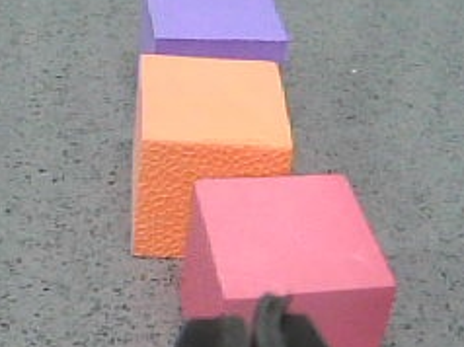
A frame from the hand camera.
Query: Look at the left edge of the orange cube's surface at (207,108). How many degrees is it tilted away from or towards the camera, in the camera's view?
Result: 9° towards
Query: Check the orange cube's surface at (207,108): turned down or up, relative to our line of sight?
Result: Up
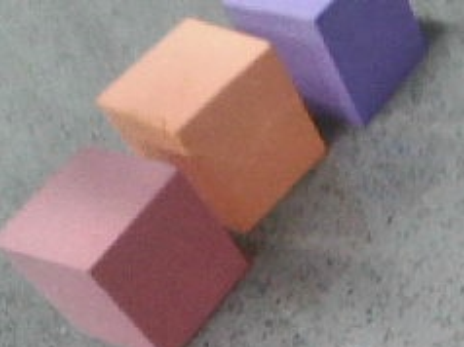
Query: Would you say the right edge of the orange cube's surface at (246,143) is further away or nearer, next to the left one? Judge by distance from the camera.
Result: Further away
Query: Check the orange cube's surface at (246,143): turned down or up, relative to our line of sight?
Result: Down
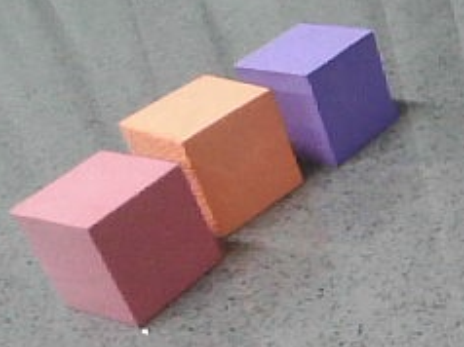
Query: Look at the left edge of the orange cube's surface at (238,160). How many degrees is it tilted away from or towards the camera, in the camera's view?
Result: 36° towards
